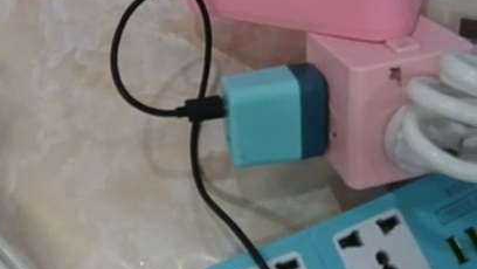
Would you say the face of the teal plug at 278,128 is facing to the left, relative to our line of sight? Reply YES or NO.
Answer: NO
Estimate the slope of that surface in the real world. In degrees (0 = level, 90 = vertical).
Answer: 55°
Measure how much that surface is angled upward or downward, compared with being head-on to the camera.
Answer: 29° down
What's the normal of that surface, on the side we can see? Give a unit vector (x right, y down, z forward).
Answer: (0.18, 0.48, -0.86)
